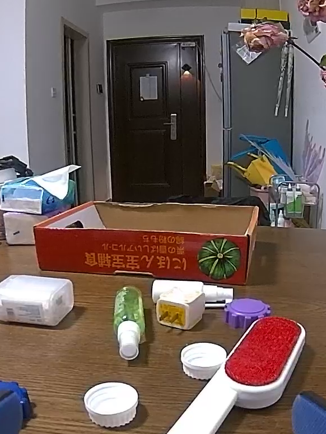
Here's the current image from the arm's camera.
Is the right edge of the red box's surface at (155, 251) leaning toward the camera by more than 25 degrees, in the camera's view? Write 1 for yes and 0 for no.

0

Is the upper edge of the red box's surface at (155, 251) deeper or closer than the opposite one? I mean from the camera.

closer

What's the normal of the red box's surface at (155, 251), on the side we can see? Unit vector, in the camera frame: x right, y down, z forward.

x=-0.26, y=0.25, z=-0.93

